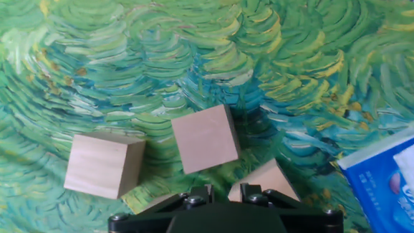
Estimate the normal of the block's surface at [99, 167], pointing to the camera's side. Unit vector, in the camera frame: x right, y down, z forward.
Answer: (-0.18, 0.01, -0.98)
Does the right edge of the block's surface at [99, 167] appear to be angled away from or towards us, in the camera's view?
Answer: towards us
